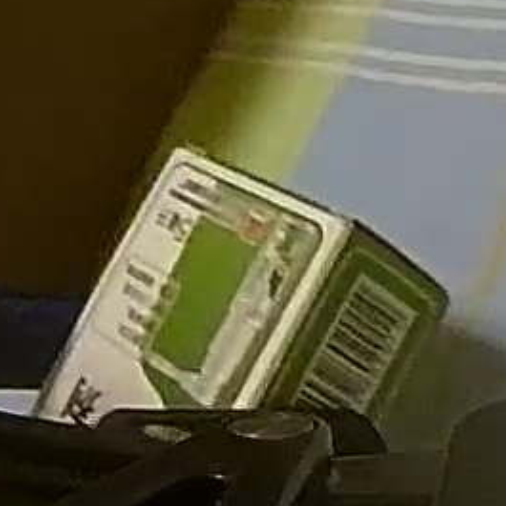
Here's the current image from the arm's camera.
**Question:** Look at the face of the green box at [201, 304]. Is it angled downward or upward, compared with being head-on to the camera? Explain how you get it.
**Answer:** Normal (right, down, forward): [-0.61, -0.42, -0.67]
Result: upward

